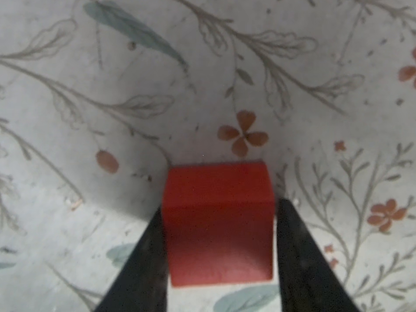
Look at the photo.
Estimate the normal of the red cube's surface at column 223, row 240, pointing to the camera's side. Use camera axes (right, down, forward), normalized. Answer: x=-0.03, y=0.56, z=-0.83
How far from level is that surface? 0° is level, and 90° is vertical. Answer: 2 degrees.
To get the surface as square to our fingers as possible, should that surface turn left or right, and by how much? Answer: Turn it 1 degree left.
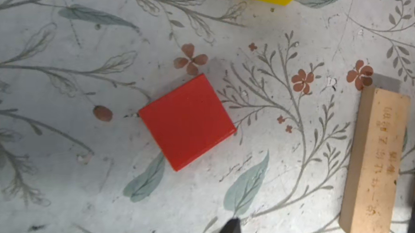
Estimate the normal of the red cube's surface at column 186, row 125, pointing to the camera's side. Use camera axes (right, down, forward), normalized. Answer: x=0.03, y=0.12, z=-0.99
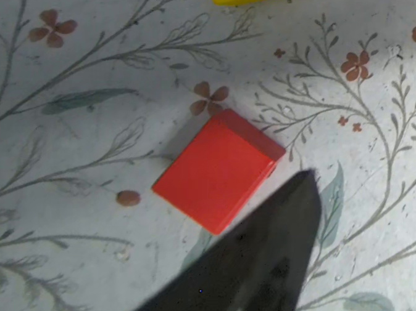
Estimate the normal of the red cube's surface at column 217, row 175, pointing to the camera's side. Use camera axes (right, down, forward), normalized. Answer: x=-0.37, y=0.22, z=-0.90
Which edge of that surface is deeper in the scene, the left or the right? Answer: Left.
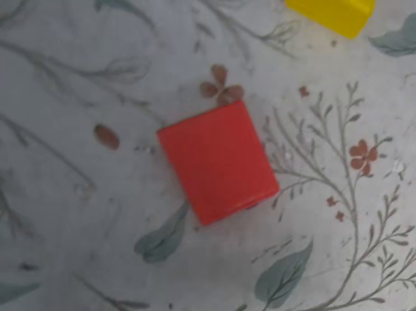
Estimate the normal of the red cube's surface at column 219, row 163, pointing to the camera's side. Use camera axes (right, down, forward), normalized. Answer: x=0.04, y=-0.19, z=-0.98
